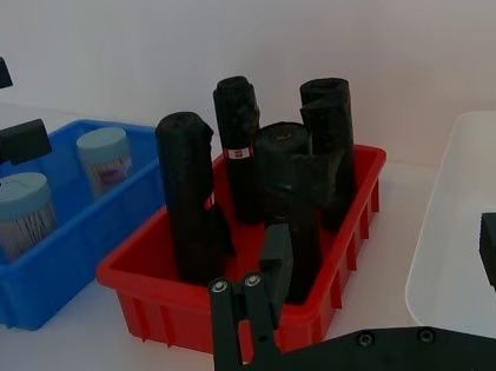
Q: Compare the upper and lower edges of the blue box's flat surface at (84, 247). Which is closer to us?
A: The upper edge
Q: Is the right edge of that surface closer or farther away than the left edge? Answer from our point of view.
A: Farther away
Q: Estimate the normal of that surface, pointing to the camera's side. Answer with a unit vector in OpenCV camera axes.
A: (0.87, 0.22, -0.43)
